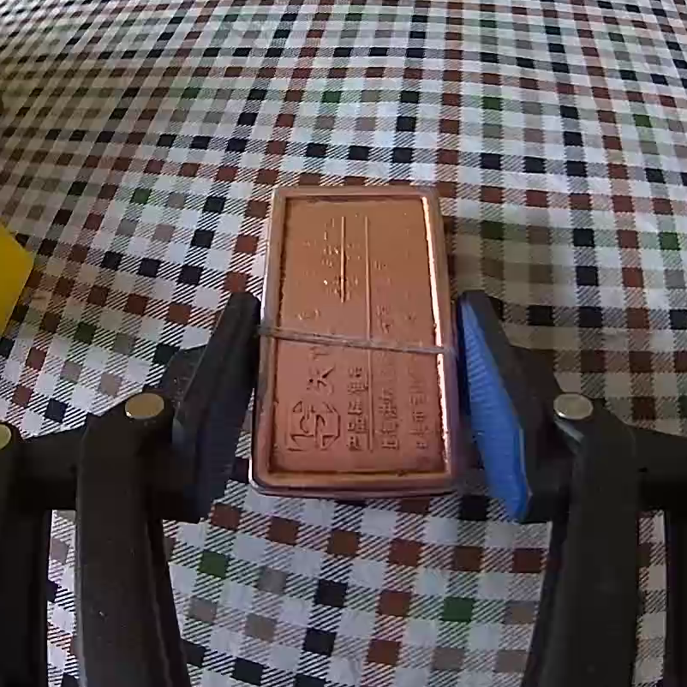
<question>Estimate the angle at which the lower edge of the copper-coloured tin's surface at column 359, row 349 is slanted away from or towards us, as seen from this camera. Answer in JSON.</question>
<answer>{"direction": "towards", "degrees": 17}</answer>
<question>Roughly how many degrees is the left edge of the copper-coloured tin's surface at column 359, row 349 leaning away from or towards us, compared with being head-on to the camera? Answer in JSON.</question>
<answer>{"direction": "away", "degrees": 1}</answer>
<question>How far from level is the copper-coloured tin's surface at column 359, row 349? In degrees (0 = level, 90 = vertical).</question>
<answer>4 deg</answer>
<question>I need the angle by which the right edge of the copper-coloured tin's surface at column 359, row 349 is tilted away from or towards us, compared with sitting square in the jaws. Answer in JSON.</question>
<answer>{"direction": "towards", "degrees": 1}</answer>
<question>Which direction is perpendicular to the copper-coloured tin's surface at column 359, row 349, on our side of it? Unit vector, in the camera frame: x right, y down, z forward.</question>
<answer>x=-0.04, y=-0.31, z=-0.95</answer>
